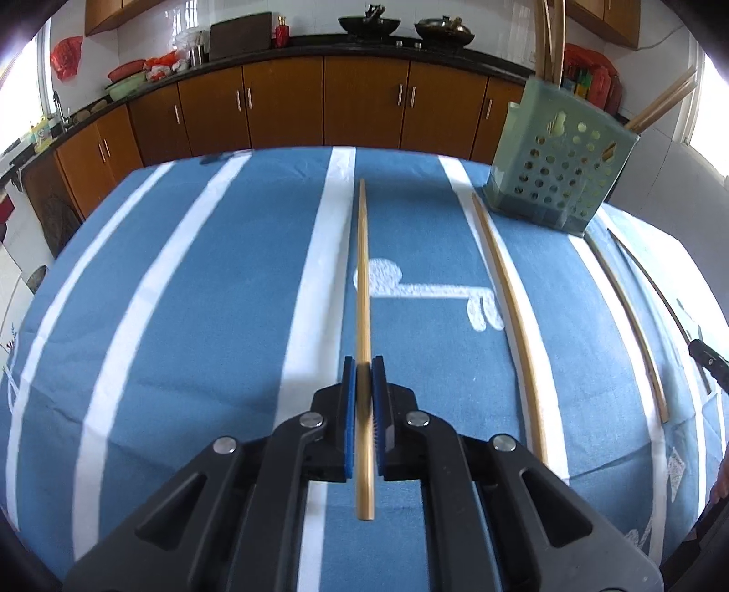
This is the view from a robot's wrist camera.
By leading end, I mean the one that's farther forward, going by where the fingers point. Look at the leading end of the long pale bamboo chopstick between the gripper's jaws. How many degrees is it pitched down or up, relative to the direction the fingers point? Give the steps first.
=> Ends: upper [361, 179]; lower [366, 520]
Axis, lower to upper (right, down, forward): (-0.01, -0.75, 0.67)
Fingers: (-0.01, -0.26, 0.97)
Result: 33 deg up.
